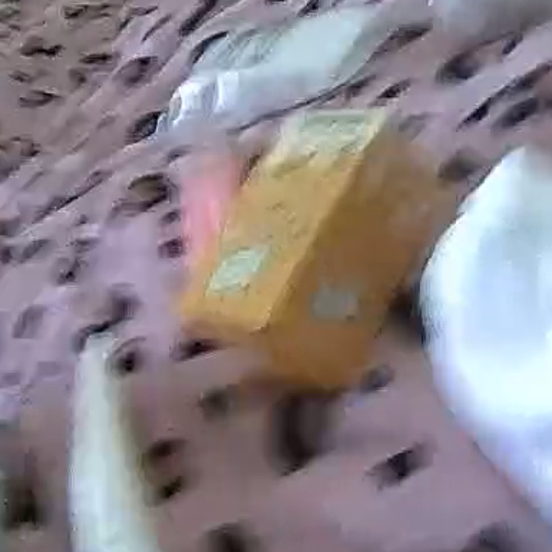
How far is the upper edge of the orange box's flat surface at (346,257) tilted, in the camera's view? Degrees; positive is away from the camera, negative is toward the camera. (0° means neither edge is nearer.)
-5

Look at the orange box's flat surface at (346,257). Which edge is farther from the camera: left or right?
Right.

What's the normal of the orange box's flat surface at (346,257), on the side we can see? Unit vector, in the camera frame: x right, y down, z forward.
x=0.63, y=0.07, z=-0.77

